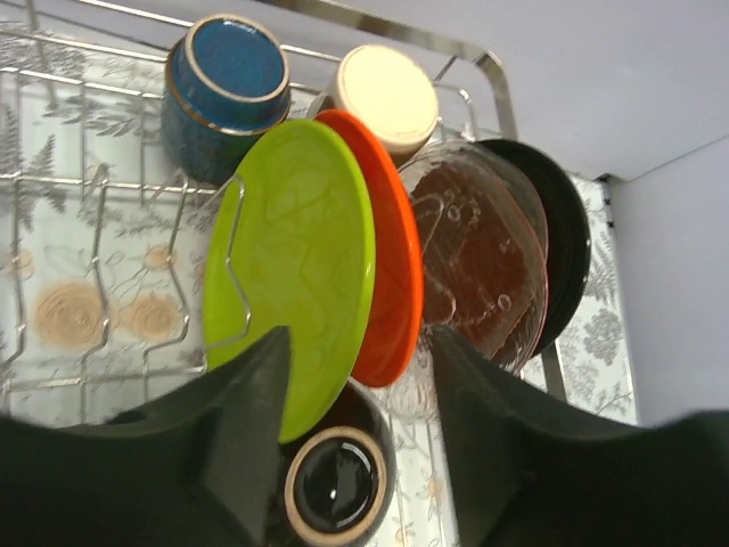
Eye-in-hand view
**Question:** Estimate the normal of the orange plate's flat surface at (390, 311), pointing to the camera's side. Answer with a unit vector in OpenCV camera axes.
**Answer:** [-0.77, 0.26, -0.58]

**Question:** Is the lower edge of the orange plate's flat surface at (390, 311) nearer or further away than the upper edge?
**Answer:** further away

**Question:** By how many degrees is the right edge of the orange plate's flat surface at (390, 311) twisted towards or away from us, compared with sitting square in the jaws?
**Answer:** towards us by 50°

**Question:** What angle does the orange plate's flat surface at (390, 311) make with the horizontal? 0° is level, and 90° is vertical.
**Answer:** 85°

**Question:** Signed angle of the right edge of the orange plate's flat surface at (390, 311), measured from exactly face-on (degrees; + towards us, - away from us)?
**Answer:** 51

